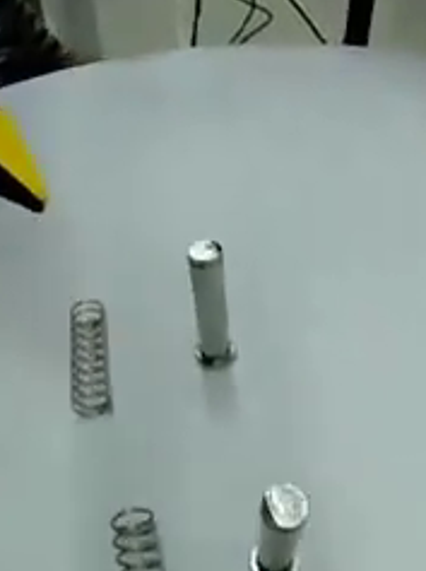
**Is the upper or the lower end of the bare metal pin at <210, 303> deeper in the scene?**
lower

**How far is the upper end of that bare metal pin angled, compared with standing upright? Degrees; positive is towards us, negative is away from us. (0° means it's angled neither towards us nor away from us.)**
0

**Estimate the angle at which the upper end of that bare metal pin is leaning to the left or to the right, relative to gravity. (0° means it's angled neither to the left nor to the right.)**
0°

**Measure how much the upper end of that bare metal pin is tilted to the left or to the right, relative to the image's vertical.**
5° left

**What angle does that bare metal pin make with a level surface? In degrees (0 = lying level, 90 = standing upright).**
89°

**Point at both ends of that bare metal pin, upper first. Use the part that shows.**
<204, 241> and <215, 366>

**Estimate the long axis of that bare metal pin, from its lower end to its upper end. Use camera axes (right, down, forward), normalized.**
x=-0.06, y=-0.71, z=-0.71

